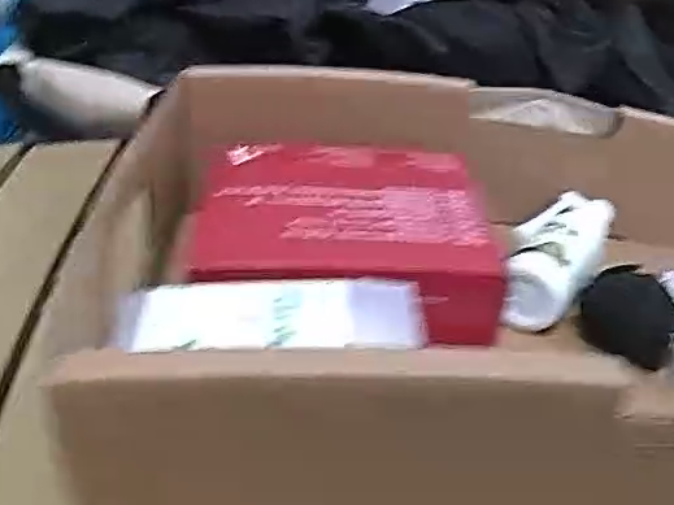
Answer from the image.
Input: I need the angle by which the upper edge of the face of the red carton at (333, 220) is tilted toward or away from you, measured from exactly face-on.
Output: 62 degrees away
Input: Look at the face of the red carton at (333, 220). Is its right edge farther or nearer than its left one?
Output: farther
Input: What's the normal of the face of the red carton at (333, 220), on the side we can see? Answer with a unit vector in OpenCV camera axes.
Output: (0.08, -0.86, -0.50)
